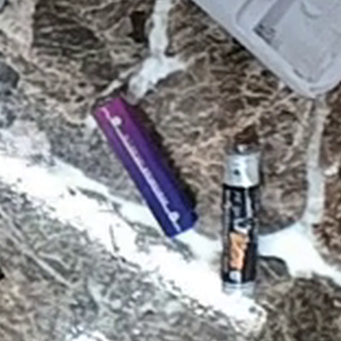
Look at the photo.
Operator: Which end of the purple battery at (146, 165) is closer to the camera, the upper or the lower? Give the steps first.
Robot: Ends: upper (106, 101); lower (185, 230)
Axis, lower to upper (right, down, forward): [-0.51, -0.82, -0.25]
Result: upper
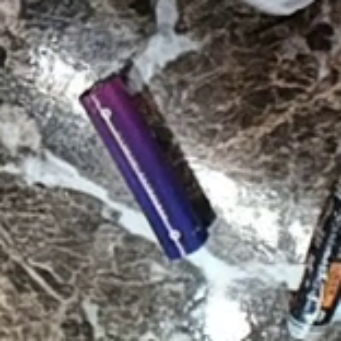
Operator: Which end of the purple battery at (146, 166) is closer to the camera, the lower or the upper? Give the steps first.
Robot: Ends: upper (97, 82); lower (193, 252)
Axis, lower to upper (right, down, forward): [-0.50, -0.84, -0.20]
Result: upper
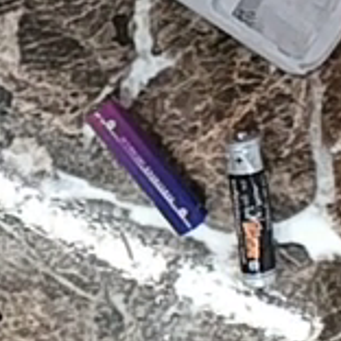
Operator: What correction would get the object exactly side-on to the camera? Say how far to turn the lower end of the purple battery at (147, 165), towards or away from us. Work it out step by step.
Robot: Ends: lower (196, 226); upper (98, 105)
Axis, upper to lower (right, down, forward): [0.62, 0.76, 0.20]
Result: turn it towards us by 10 degrees
